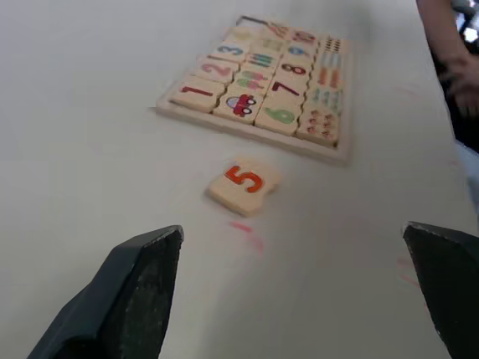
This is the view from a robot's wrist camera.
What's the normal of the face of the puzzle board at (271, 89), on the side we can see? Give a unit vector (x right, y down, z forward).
[0.15, -0.69, -0.71]
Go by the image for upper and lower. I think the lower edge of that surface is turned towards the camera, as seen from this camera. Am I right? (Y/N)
Y
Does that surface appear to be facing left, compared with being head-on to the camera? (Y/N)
N
